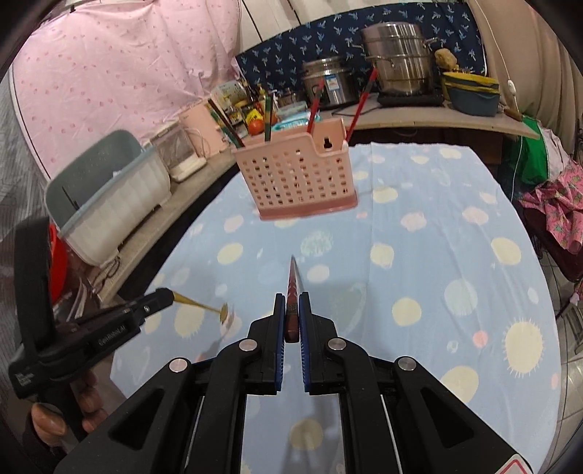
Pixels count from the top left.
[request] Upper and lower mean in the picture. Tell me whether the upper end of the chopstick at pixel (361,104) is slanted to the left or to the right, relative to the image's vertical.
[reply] right
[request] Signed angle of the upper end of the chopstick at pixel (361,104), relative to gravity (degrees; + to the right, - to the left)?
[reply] 33
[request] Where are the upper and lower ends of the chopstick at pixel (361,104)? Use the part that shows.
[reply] (376,67) and (345,142)
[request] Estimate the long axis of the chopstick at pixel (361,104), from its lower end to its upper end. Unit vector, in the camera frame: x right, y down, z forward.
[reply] (0.25, -0.68, -0.69)
